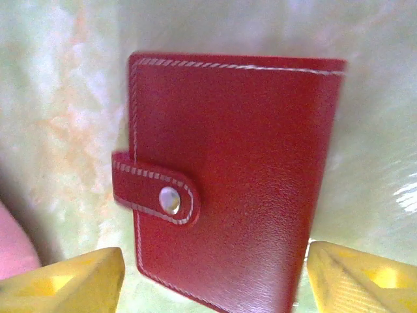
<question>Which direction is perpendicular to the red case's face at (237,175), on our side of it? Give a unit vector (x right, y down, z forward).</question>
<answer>x=-0.40, y=0.27, z=-0.88</answer>
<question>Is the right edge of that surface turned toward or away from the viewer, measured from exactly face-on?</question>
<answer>Toward the viewer.</answer>
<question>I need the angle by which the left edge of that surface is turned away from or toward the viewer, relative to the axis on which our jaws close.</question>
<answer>Away from the viewer by 23 degrees.</answer>
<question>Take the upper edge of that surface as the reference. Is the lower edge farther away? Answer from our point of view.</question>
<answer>Yes.</answer>
